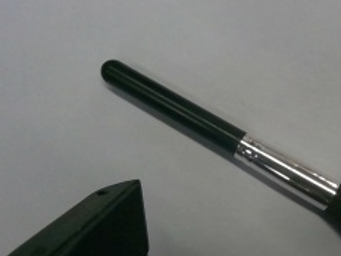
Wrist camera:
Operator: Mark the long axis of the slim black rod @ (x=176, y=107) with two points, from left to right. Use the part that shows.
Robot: (x=103, y=64) and (x=239, y=143)
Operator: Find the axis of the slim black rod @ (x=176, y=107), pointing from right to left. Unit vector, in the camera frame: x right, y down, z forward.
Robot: x=-0.79, y=-0.47, z=0.40
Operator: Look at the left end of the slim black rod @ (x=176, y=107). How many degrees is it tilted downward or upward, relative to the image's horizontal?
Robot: Up by 30 degrees
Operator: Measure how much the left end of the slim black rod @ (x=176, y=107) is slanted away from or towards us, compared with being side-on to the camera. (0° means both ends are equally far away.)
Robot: Away by 26 degrees
